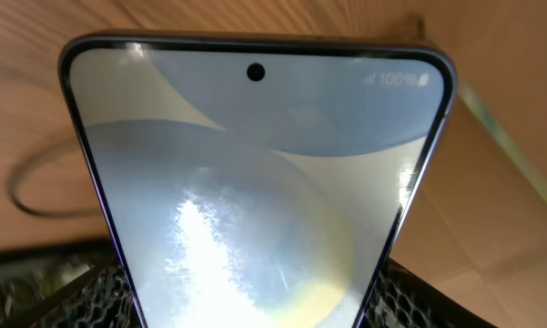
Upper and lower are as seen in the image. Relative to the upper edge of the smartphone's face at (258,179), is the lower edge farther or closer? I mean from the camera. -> Farther.
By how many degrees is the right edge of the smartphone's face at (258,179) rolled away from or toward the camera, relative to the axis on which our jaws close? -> 2° toward the camera.
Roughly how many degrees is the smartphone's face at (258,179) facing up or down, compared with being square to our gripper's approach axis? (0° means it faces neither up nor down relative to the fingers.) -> 3° down.
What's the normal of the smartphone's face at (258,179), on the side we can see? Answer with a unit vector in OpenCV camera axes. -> [0.01, 0.49, -0.87]
